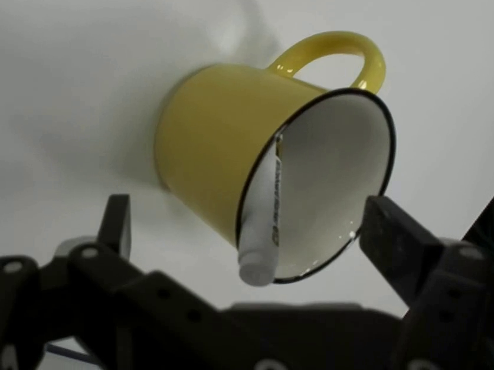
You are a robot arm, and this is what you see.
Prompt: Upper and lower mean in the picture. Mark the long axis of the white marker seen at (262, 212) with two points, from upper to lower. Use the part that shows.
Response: (271, 141) and (253, 285)

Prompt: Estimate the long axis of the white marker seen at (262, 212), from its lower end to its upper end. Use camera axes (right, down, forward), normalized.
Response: (0.12, -0.65, 0.75)

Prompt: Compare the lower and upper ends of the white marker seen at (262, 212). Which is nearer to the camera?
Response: the lower end

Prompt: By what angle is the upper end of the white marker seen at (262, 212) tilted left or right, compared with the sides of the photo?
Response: right by 7 deg

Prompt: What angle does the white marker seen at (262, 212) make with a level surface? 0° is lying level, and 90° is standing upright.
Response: 45 deg

